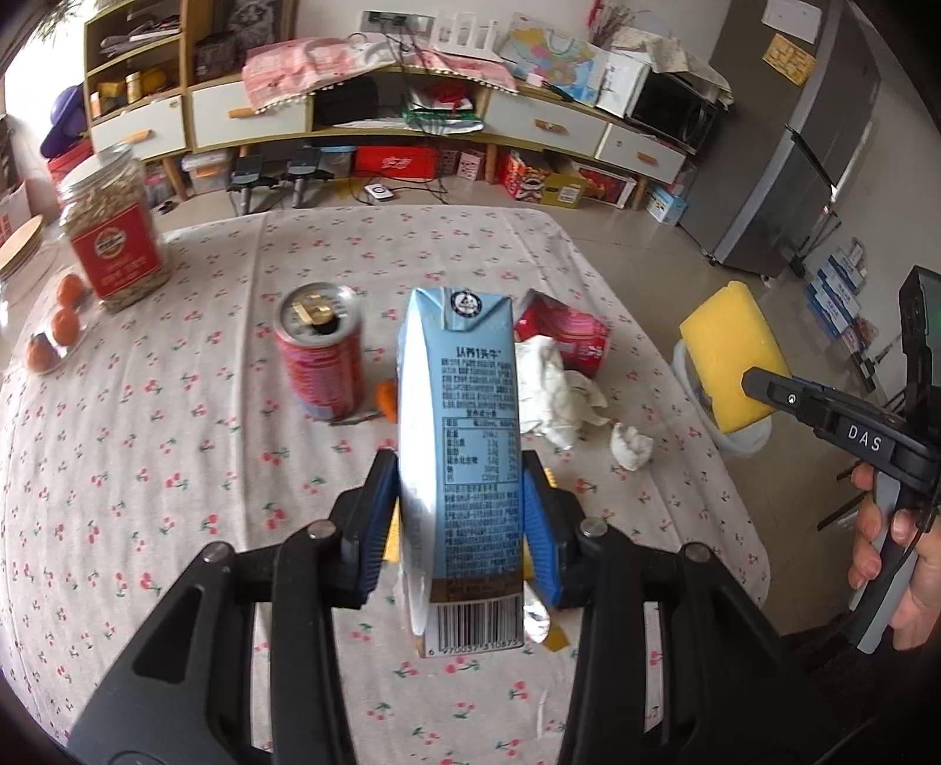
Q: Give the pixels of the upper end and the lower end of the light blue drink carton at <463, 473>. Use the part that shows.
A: <459, 287> and <466, 656>
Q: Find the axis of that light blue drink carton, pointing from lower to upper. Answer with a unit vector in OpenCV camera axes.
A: [-0.03, -0.96, 0.28]
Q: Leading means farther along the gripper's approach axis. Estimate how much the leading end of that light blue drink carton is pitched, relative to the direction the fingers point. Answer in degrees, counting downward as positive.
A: -56
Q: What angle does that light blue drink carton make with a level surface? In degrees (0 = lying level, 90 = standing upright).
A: 17 deg
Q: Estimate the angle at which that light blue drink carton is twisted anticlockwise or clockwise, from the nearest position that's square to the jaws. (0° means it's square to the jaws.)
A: anticlockwise by 1 deg
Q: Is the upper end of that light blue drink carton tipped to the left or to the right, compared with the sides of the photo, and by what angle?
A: left by 1 deg
